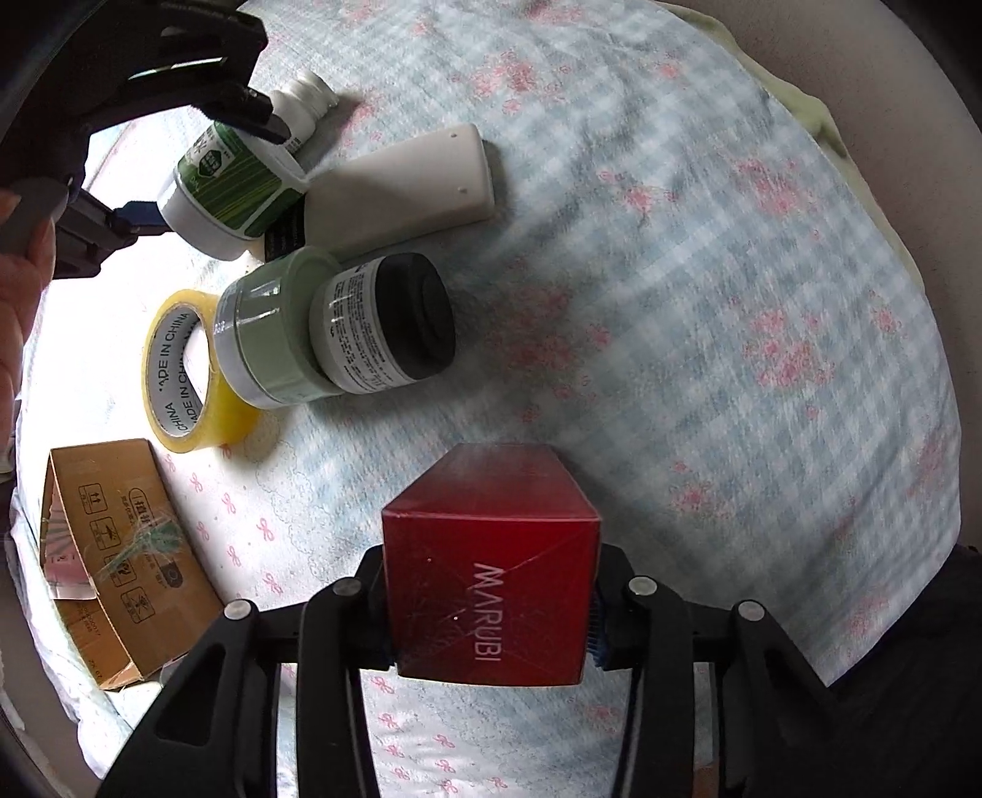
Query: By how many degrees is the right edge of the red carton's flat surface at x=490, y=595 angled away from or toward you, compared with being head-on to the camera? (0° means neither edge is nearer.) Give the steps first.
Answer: Normal (right, down, forward): [-0.08, -0.01, -1.00]
Result: 5 deg toward
